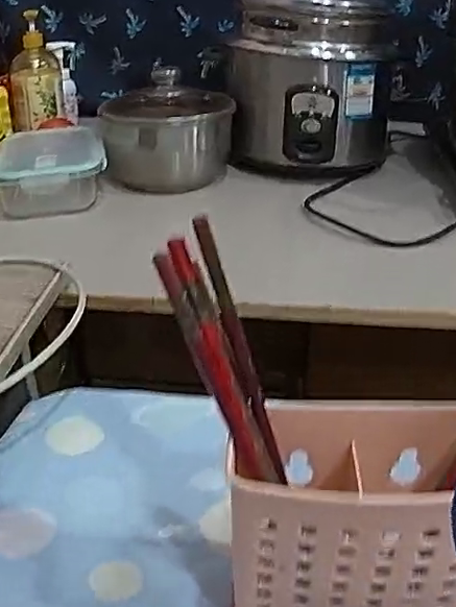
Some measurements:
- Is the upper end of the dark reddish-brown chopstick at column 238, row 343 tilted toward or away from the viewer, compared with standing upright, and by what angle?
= Away by 10 degrees
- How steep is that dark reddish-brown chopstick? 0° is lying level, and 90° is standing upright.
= 72 degrees
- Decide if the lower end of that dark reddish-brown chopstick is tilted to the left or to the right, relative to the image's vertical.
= Right
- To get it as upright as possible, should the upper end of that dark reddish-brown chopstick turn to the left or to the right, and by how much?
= Turn it right by 16 degrees
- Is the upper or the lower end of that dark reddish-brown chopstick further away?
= Lower
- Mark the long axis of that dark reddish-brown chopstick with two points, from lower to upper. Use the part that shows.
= column 278, row 470 and column 198, row 216
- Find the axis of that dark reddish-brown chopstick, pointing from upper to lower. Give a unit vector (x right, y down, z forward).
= x=0.28, y=0.90, z=0.34
